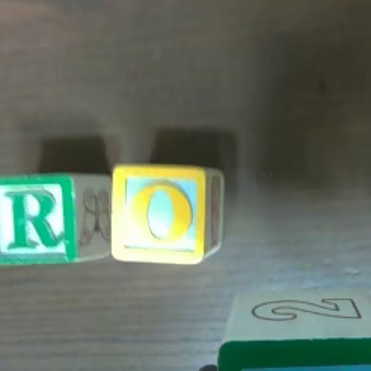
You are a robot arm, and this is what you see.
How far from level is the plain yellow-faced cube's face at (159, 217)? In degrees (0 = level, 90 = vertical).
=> 2 degrees.
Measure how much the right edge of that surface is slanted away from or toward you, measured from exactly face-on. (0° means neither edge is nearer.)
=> 18 degrees toward me.
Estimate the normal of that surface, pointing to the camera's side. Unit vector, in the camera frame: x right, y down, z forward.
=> [-0.25, -0.02, -0.97]
